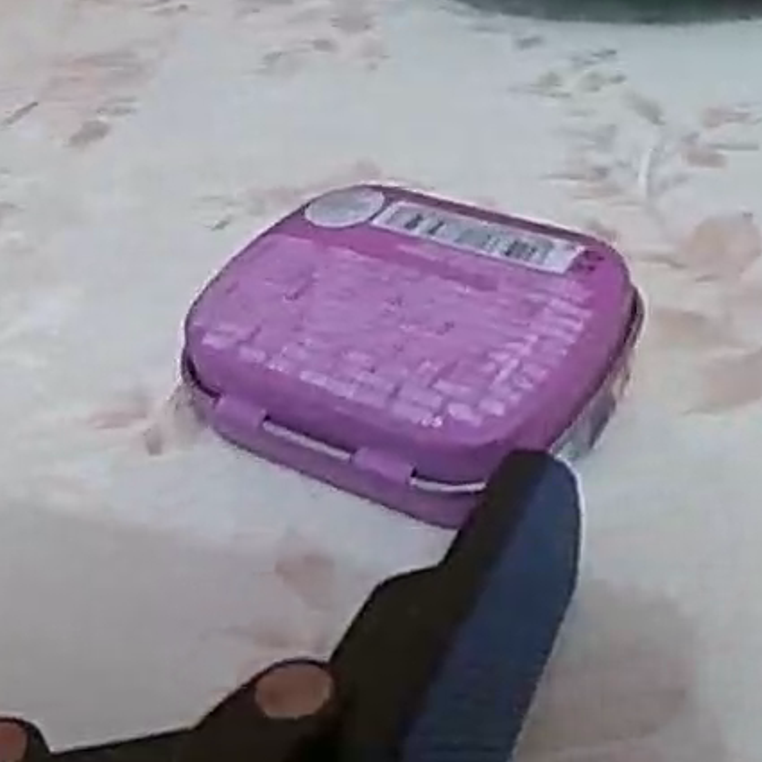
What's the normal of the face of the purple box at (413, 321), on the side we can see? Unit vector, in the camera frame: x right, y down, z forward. [-0.19, -0.73, -0.66]
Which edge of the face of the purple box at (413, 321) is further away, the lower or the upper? the upper edge
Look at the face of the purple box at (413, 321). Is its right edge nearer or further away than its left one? nearer
